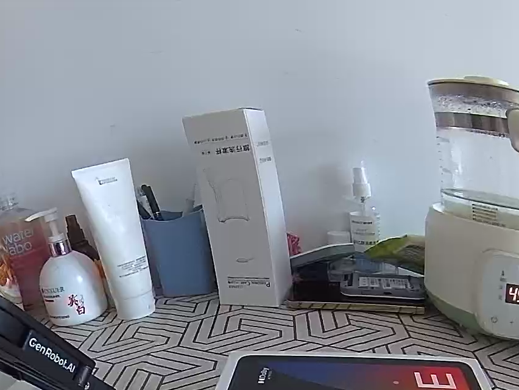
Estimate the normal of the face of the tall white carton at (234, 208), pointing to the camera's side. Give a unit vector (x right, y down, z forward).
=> (-0.32, 0.16, -0.94)
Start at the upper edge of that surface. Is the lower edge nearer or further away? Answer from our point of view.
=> Further away.
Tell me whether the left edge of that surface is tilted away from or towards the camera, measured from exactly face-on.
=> Away from the camera.
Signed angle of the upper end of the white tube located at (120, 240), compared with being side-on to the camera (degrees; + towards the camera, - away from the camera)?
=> 5
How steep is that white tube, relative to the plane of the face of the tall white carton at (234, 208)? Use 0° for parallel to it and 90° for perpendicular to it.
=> 4 degrees.
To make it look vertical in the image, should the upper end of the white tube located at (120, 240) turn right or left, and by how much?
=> Turn it 14 degrees right.
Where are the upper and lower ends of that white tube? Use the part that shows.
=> (100, 164) and (138, 318)
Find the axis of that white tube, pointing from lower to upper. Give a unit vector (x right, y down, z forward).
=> (-0.15, -0.99, -0.04)
